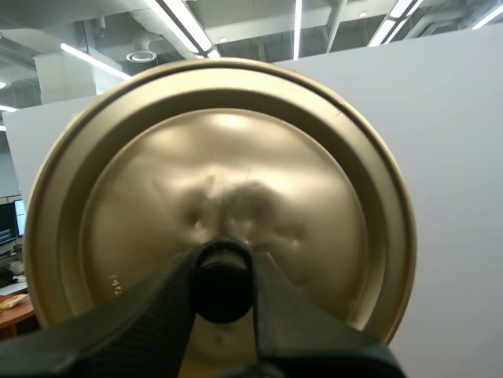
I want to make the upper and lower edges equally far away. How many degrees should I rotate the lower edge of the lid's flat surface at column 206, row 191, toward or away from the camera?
Turn it 2° away from the camera
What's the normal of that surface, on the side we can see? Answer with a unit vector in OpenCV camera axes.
[0.07, -0.04, -1.00]
